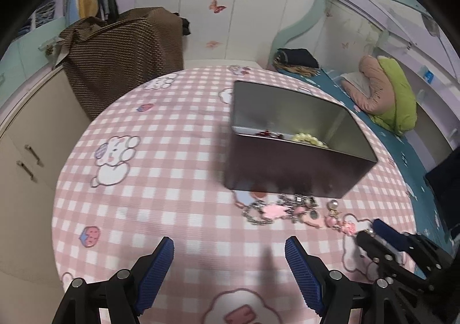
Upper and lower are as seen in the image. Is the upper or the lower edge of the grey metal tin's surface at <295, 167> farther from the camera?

lower

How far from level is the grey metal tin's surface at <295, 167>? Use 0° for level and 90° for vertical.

90 degrees

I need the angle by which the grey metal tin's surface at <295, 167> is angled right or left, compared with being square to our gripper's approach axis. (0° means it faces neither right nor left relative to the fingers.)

left by 3 degrees

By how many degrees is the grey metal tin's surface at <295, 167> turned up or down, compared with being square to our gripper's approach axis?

down by 44 degrees

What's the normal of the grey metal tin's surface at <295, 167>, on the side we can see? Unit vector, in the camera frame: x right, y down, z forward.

x=-0.04, y=0.76, z=-0.65

